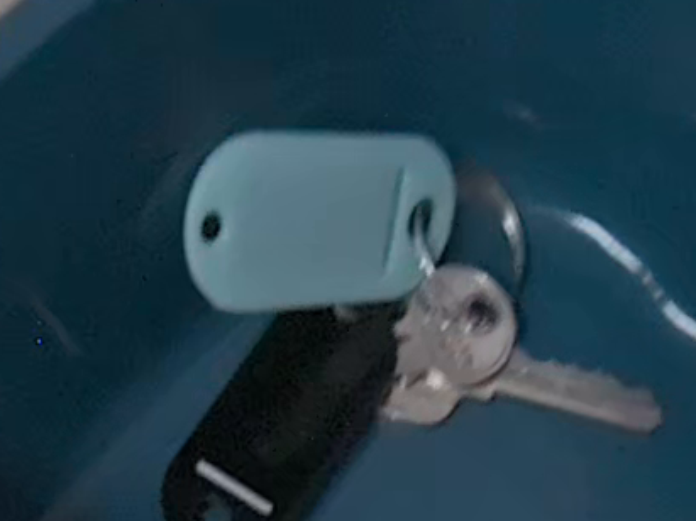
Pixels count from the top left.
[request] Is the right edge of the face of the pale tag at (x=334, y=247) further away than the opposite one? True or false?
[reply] true
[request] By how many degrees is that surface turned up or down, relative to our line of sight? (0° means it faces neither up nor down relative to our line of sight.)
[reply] down by 17°
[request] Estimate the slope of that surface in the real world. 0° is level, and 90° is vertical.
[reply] 60°
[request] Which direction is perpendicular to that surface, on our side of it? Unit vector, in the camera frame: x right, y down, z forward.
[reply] (0.62, 0.24, -0.74)
